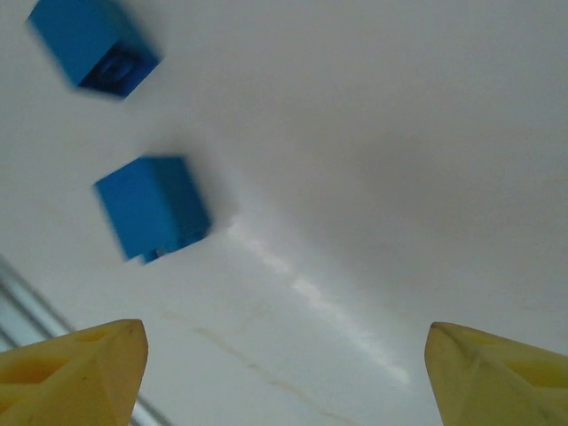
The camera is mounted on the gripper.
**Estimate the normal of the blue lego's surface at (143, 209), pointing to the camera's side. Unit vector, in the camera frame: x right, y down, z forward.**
(-0.30, 0.17, -0.94)

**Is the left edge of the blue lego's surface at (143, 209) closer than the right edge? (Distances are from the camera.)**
no

